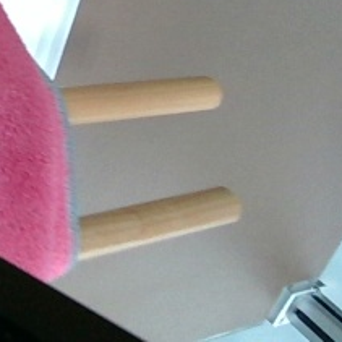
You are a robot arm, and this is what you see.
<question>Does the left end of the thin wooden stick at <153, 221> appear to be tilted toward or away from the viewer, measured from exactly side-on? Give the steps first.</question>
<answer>Ends: left <74, 241>; right <238, 201>
Axis, right to left (right, down, forward): (-0.69, 0.19, -0.70)
Result: toward</answer>
